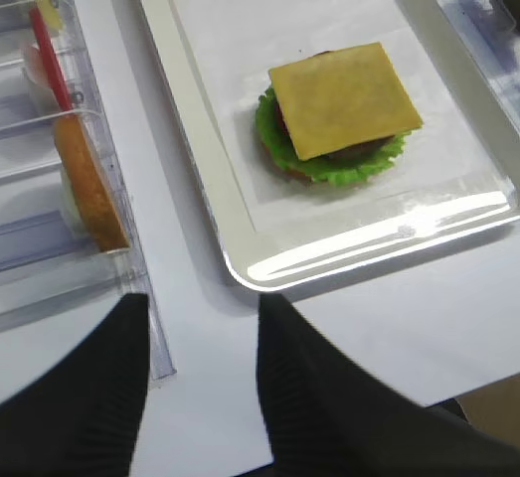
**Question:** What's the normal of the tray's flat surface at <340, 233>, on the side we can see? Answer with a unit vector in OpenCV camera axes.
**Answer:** [0.13, -0.33, -0.94]

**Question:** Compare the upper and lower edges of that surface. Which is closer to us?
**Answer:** lower

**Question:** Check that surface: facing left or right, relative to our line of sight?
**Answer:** right

